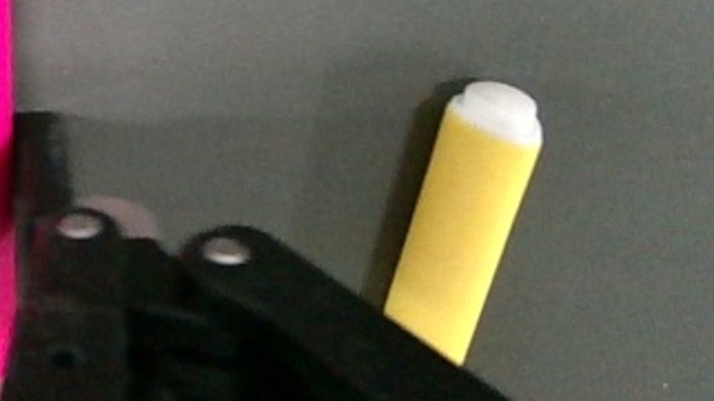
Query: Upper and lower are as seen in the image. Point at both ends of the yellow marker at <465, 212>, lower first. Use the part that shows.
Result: <424, 346> and <504, 85>
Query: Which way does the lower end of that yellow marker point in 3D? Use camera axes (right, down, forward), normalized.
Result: x=-0.26, y=0.81, z=0.53
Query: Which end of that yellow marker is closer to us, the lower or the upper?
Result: Upper.
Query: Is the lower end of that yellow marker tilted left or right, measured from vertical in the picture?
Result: Left.
